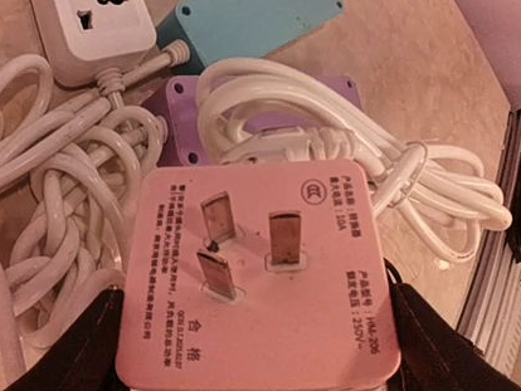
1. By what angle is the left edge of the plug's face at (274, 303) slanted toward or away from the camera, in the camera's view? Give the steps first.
Normal (right, down, forward): [-0.03, -0.55, -0.83]
Result: 0 degrees
